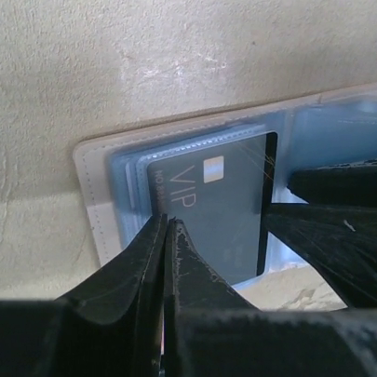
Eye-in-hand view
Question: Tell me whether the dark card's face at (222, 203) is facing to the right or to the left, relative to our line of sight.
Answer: right

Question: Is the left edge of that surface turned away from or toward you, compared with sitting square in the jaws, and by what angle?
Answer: toward by 20 degrees

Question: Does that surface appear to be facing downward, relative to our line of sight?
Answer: yep

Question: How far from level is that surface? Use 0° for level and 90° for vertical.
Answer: 5 degrees

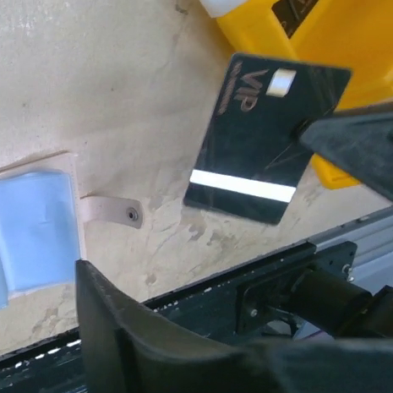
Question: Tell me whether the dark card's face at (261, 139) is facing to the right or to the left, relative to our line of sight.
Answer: right

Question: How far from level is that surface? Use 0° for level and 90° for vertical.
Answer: 39 degrees

